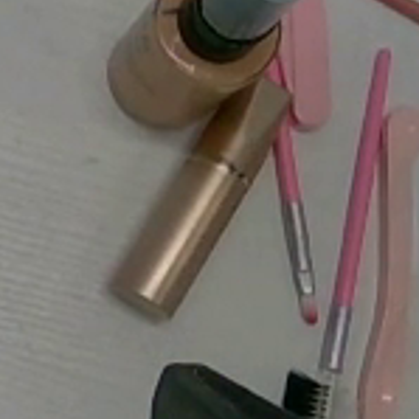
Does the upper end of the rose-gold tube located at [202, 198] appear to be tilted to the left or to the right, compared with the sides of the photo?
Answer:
right
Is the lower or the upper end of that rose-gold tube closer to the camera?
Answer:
lower
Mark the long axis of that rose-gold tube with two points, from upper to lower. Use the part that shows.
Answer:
[272, 82] and [135, 309]
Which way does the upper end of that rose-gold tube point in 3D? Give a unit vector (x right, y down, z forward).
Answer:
(0.48, -0.84, 0.26)
